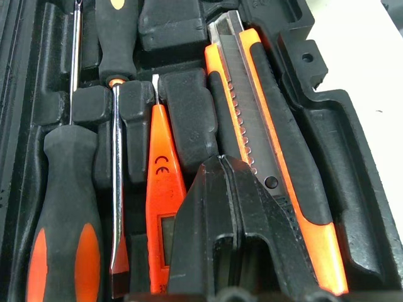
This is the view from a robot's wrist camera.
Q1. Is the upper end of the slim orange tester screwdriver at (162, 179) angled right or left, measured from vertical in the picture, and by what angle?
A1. 0 degrees.

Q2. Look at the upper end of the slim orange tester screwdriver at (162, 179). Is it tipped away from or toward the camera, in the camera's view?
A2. Away.

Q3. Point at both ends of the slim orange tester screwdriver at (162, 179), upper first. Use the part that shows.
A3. (162, 75) and (161, 293)

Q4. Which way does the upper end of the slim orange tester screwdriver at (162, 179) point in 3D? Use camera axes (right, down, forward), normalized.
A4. [-0.05, -0.93, 0.37]

